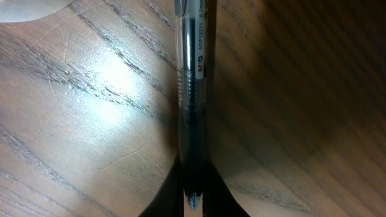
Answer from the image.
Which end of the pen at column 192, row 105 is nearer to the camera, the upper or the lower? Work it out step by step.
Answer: Ends: upper column 191, row 0; lower column 193, row 208
Axis, lower to upper (right, down, forward): [-0.01, -0.91, -0.41]
Result: the upper end
